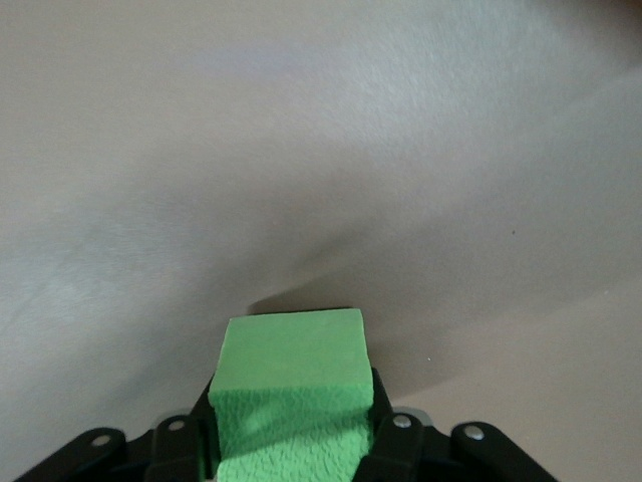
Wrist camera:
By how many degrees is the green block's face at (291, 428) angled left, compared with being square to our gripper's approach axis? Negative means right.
3
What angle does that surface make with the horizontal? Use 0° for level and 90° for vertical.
10°
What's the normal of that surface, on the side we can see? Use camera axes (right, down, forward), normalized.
x=-0.05, y=0.07, z=-1.00
